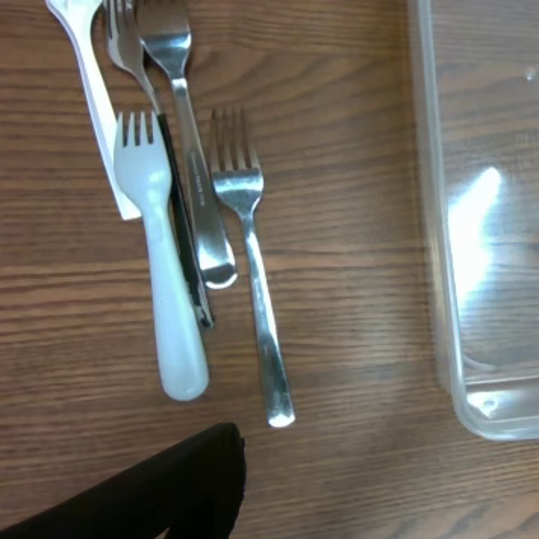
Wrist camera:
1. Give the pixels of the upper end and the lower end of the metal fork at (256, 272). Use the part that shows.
(228, 111) and (283, 426)
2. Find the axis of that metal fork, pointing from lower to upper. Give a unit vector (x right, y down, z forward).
(-0.16, -0.98, 0.12)
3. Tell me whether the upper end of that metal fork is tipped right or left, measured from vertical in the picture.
Left.
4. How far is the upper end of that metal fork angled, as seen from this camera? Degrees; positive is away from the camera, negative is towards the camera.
7
